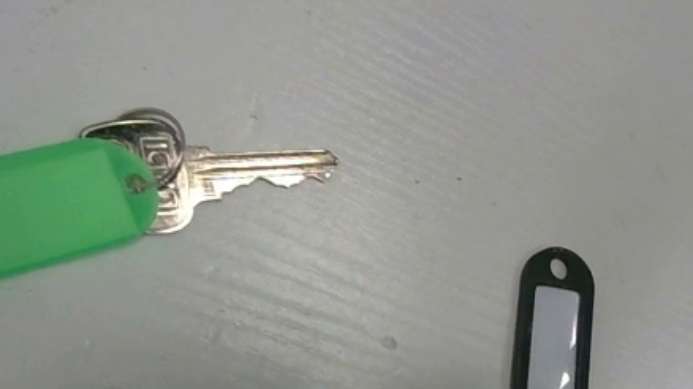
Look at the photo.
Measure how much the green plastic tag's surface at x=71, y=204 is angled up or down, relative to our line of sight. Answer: Up by 4 degrees.
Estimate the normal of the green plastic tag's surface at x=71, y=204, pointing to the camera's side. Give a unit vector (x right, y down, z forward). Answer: x=0.26, y=-0.10, z=-0.96
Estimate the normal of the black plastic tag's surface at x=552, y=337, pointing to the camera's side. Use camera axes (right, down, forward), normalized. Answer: x=0.19, y=-0.32, z=-0.93
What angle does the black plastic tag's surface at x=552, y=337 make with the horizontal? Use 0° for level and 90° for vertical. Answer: 2 degrees.
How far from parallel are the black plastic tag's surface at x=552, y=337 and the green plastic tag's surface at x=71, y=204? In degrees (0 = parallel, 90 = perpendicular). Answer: 13 degrees.
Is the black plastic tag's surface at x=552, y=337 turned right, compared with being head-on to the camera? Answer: Yes.
